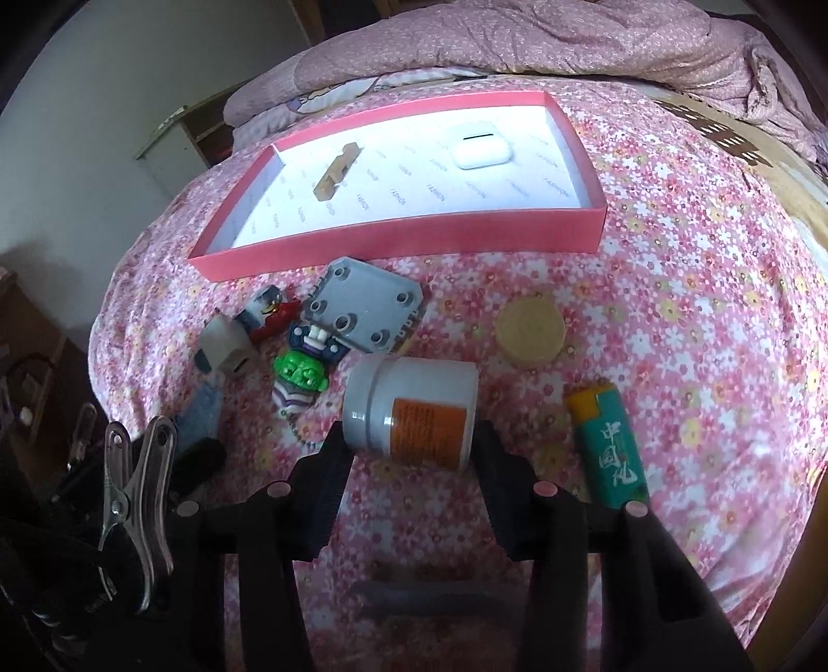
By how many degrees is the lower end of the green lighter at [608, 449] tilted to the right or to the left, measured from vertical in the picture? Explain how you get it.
Ends: lower [625, 514]; upper [587, 385]
Result: 16° right

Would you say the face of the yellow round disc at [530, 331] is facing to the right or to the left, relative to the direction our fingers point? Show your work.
Normal (right, down, forward): x=-0.27, y=-0.39, z=-0.88
Fingers: x=0.00, y=-0.22, z=0.98
Result: left

